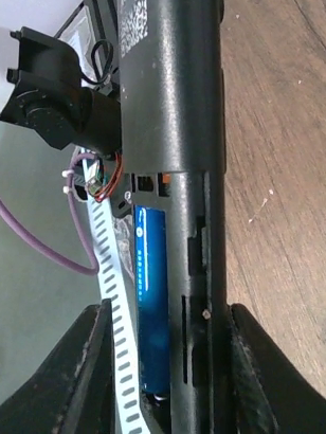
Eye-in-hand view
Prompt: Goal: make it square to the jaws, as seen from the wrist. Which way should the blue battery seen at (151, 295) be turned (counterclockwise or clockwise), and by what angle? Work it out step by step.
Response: Ends: upper (148, 206); lower (155, 394)
Axis, lower to upper (right, down, forward): (-0.04, -1.00, -0.03)
Fingers: (0.05, -0.50, 0.86)
Result: turn it clockwise by 3°

